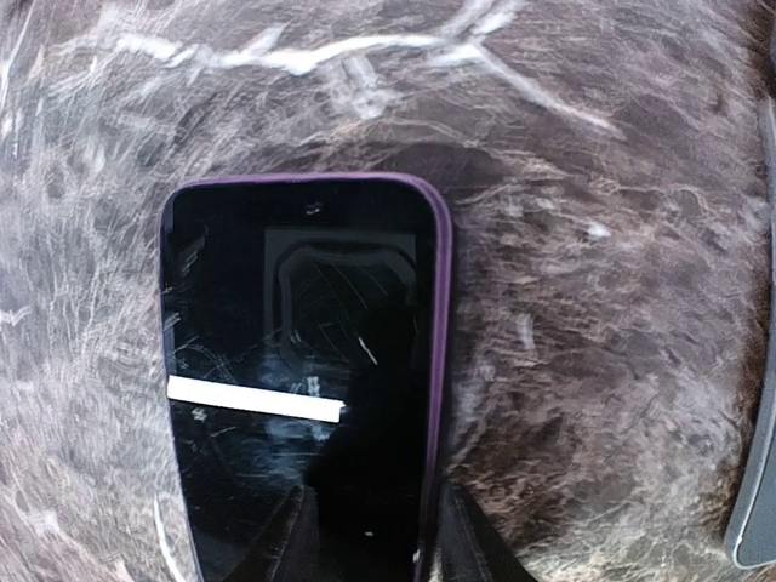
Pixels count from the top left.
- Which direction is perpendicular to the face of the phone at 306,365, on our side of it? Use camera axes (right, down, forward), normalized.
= x=-0.16, y=0.13, z=-0.98
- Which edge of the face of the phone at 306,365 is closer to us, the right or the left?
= the right edge
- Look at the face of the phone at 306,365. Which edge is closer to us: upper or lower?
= the upper edge
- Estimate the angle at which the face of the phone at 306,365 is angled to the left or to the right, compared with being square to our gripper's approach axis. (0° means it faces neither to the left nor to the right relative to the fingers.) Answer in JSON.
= {"direction": "left", "degrees": 11}
